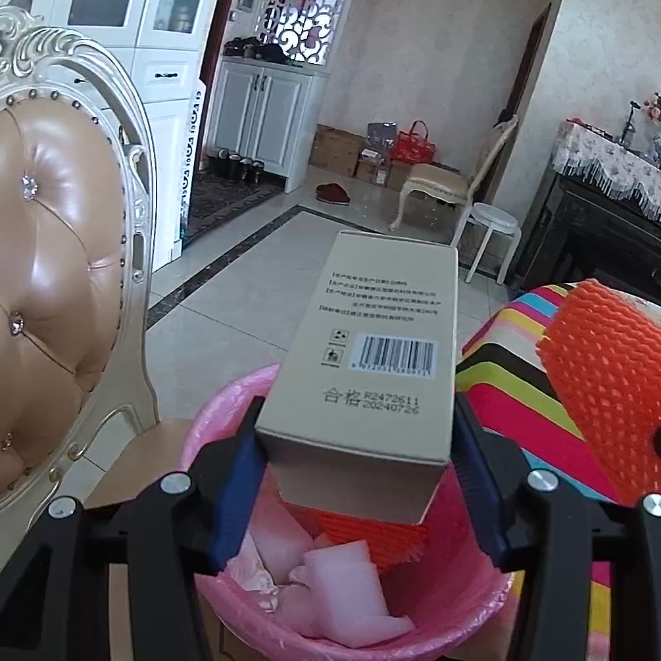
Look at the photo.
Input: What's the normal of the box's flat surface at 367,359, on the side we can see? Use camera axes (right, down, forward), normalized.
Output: [-0.03, -0.66, -0.75]
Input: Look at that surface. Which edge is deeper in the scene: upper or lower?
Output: upper
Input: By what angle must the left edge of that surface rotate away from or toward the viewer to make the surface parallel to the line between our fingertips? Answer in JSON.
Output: {"turn": "away", "degrees": 1}
